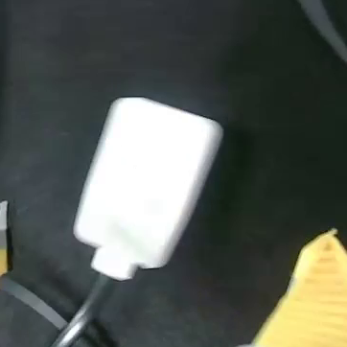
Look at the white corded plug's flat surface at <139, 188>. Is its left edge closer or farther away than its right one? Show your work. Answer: Normal (right, down, forward): x=-0.14, y=-0.05, z=-0.99
Result: Farther away.
